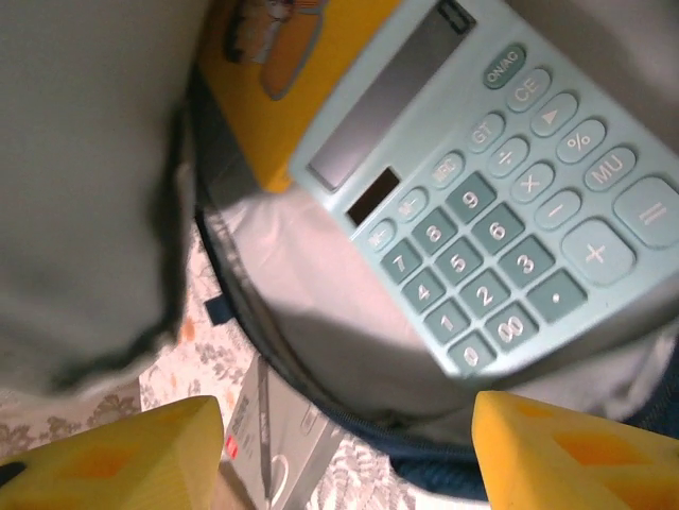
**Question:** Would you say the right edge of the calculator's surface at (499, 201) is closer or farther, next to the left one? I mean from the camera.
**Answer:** Closer.

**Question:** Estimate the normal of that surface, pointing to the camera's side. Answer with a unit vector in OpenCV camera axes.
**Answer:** x=-0.53, y=0.05, z=-0.85

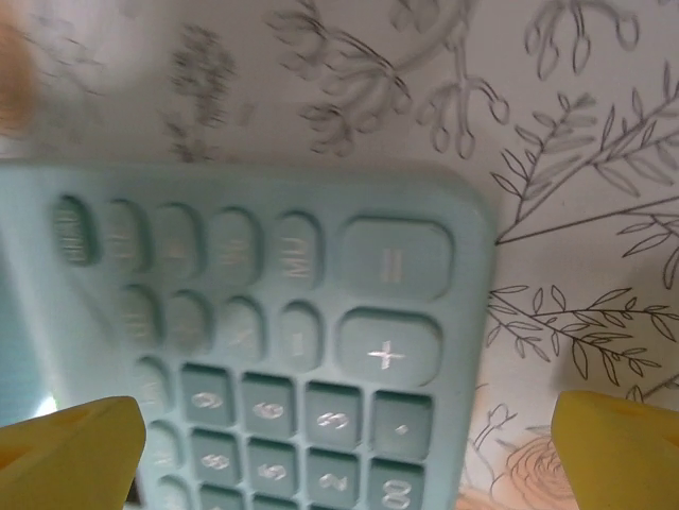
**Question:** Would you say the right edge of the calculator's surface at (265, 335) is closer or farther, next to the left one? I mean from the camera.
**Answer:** Closer.

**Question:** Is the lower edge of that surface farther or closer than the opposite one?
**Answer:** Farther.

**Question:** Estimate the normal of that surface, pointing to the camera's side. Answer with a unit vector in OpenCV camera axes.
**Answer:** x=-0.21, y=0.37, z=-0.91

